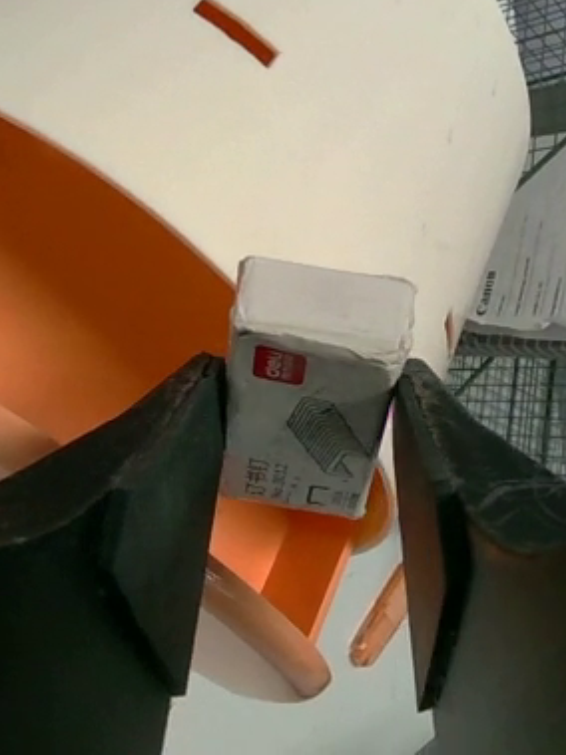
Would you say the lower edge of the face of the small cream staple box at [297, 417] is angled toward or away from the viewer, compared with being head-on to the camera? Away from the viewer.
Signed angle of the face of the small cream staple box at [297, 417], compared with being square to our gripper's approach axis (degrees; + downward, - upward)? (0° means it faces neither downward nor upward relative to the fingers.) -13
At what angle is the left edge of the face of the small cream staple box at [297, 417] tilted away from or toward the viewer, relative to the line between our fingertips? 5 degrees away from the viewer.
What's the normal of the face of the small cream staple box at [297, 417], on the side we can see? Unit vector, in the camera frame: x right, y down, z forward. [-0.14, 0.70, -0.70]
